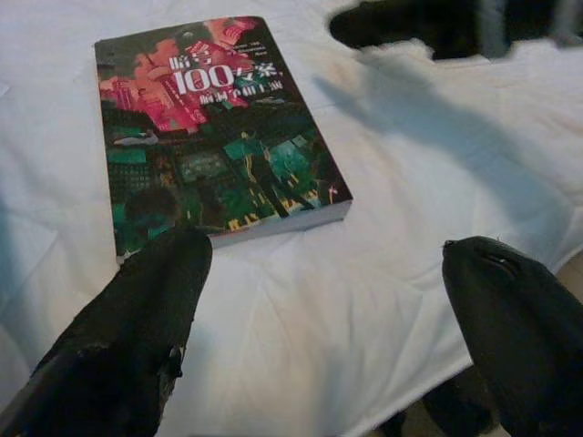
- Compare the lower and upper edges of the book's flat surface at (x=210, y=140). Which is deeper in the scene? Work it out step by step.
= Normal (right, down, forward): x=0.09, y=-0.48, z=-0.87
Result: Upper
